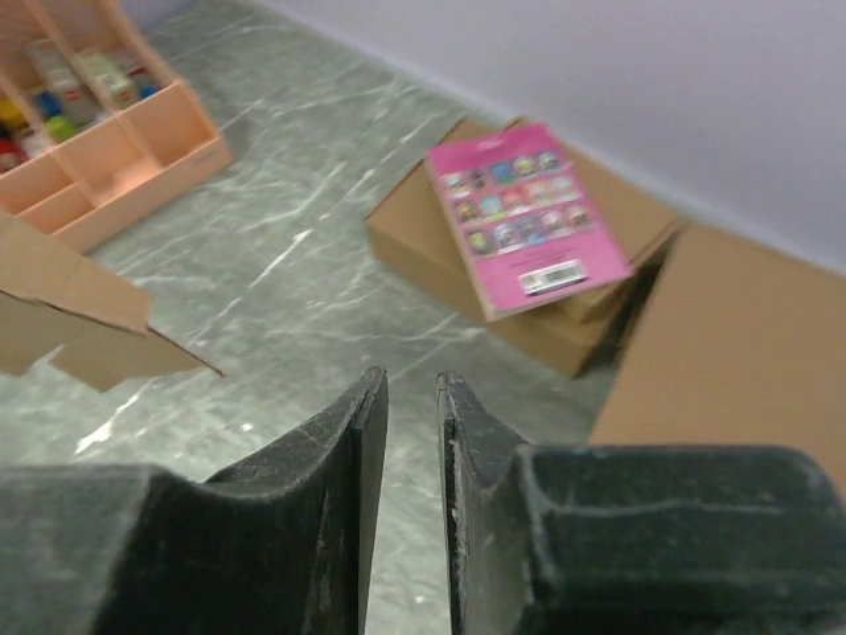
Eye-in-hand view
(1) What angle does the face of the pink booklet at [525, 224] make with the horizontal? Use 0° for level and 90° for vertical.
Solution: 1°
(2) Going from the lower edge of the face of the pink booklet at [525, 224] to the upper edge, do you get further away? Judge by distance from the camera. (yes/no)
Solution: yes
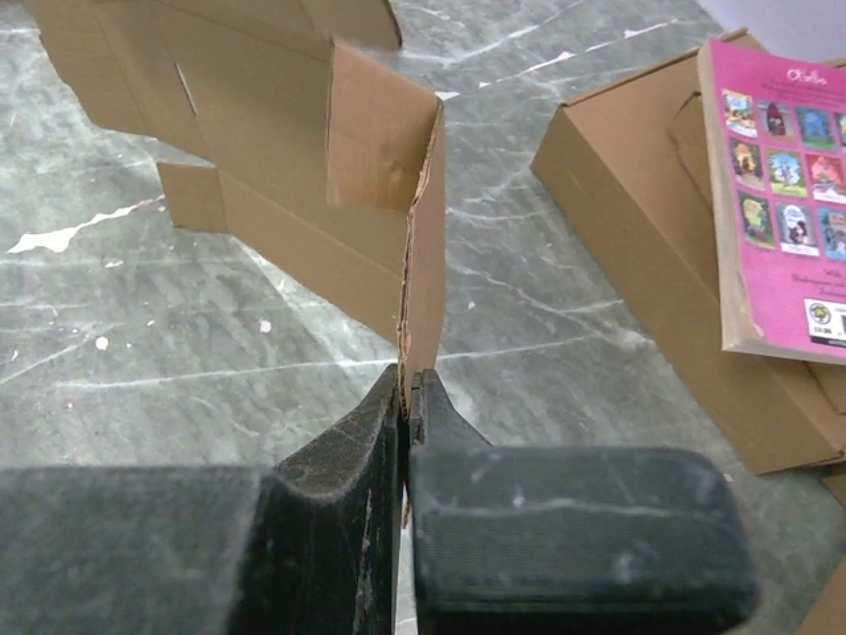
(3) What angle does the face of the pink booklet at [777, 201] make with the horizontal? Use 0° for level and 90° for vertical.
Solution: 2°
